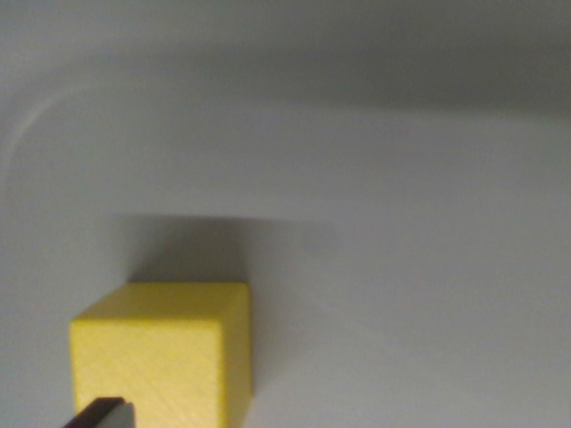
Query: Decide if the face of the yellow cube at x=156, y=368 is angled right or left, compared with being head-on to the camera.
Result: left
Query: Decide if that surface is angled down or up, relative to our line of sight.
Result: down
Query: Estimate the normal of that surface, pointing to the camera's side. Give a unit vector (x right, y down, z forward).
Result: (-0.07, 0.13, -0.99)
